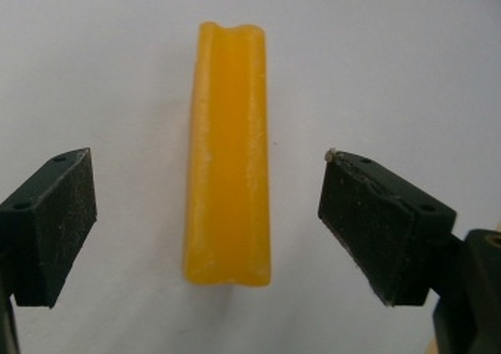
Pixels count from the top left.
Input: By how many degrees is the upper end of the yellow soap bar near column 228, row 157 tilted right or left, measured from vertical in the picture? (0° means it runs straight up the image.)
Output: 2 degrees right
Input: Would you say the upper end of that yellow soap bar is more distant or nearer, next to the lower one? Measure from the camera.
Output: more distant
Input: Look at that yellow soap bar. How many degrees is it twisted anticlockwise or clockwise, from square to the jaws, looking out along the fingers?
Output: 5 degrees clockwise
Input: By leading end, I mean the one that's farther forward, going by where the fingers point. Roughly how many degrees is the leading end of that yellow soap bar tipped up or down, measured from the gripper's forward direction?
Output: 57 degrees up
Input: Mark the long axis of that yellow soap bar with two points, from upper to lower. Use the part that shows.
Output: column 234, row 22 and column 223, row 285
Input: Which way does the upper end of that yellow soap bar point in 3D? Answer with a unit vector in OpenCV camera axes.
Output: [0.02, -0.96, 0.28]
